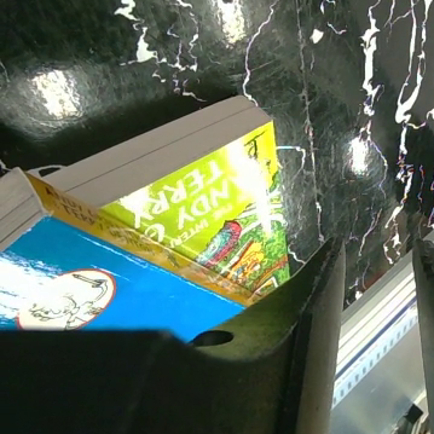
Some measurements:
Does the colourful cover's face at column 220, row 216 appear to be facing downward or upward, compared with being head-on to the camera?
down
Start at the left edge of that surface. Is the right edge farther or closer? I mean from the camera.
farther
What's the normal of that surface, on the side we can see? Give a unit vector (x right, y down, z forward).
(0.56, 0.55, -0.62)
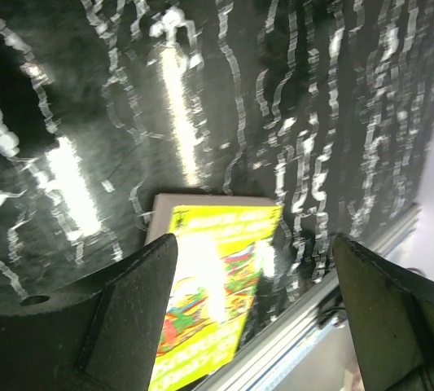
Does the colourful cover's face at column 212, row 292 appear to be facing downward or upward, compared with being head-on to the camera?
down
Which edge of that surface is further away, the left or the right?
right
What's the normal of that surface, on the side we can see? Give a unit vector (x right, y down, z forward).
(0.61, 0.35, -0.71)
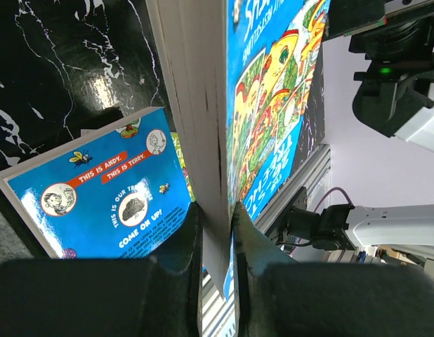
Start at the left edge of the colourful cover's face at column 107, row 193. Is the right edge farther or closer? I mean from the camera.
farther
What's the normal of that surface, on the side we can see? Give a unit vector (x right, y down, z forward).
(0.79, 0.13, -0.61)
